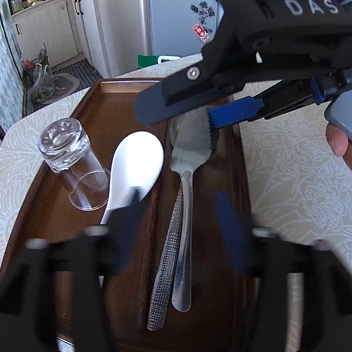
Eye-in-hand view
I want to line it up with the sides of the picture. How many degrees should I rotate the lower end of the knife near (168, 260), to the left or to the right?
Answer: turn it 12 degrees right
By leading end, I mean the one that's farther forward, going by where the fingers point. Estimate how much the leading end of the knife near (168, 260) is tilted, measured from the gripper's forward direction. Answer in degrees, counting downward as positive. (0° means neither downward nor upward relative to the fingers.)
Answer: -36
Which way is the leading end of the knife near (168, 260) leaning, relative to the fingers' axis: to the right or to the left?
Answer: right
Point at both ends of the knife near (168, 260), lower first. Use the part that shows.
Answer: (153, 331) and (182, 186)
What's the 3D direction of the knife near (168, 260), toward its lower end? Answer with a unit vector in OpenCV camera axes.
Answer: (-0.18, 0.86, -0.47)
